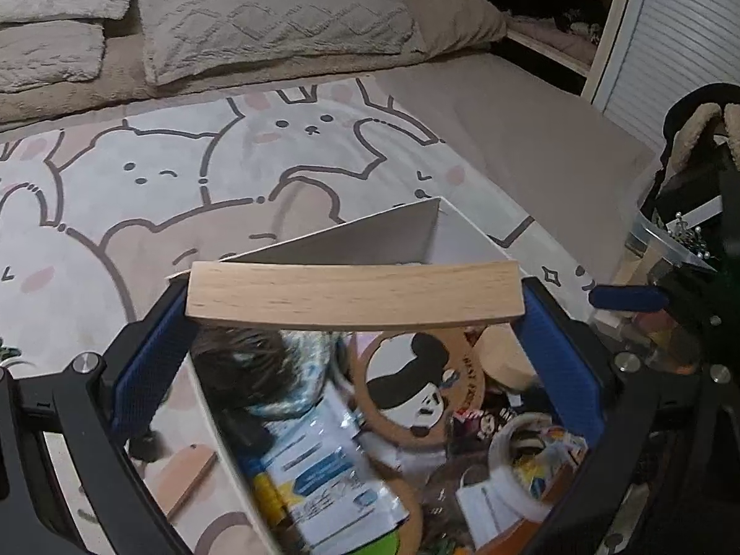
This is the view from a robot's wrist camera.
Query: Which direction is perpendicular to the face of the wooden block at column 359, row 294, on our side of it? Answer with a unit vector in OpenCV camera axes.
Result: x=0.01, y=-0.31, z=-0.95
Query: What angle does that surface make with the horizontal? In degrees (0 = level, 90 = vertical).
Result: 21°
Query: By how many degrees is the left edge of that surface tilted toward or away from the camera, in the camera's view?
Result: Away by 1°
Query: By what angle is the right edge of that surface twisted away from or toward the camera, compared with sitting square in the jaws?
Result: Toward by 3°
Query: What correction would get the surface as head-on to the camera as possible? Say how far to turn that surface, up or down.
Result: Turn it down by 16°
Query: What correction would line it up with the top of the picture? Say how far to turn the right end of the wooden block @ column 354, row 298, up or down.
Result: Turn it down by 1°
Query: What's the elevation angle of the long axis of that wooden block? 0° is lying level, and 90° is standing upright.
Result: 9°
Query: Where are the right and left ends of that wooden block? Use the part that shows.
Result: column 522, row 287 and column 186, row 293
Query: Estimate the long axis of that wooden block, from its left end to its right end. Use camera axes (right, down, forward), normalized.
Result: x=1.00, y=-0.03, z=0.01
